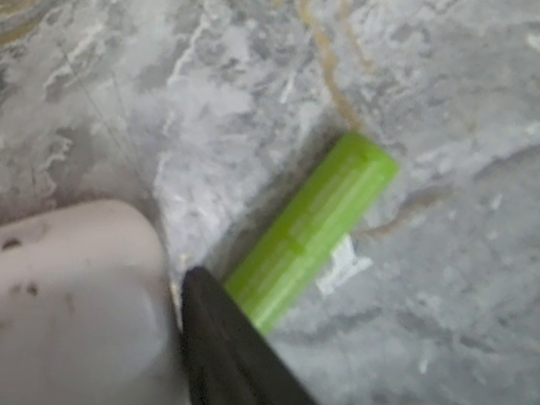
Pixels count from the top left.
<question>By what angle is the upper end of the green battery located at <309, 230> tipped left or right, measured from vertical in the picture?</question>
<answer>37° right</answer>
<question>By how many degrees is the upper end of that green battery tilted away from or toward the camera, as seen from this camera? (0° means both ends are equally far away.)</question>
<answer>2° toward the camera</answer>
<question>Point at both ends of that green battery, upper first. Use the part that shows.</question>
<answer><374, 143> and <244, 316></answer>
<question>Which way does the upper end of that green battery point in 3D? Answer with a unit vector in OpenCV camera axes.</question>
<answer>x=0.62, y=-0.79, z=-0.04</answer>
